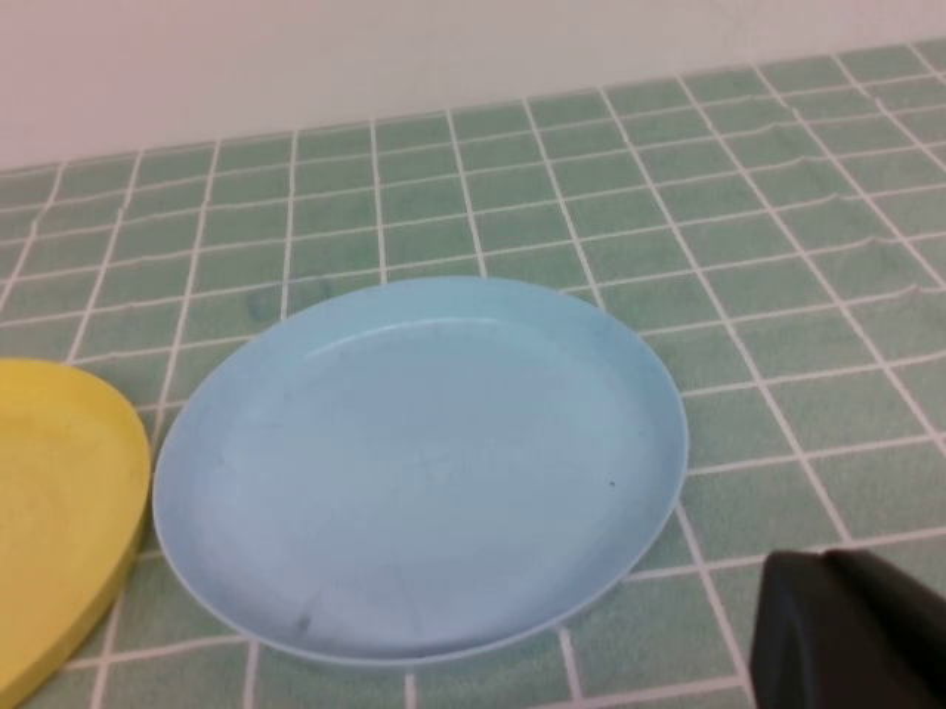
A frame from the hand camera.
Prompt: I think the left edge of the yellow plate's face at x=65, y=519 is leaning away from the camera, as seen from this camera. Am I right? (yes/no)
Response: Yes.

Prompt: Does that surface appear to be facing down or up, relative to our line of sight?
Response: Up.

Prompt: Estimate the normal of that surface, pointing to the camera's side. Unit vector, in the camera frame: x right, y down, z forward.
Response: [-0.11, -0.72, -0.69]

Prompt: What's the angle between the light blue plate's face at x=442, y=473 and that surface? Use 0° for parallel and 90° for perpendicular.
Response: 2 degrees.

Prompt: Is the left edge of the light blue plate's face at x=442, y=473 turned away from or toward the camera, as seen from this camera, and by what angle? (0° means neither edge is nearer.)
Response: Away by 7 degrees.

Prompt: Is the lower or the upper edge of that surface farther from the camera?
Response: Upper.

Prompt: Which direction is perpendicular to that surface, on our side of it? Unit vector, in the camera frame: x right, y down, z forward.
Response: [-0.07, -0.73, -0.68]

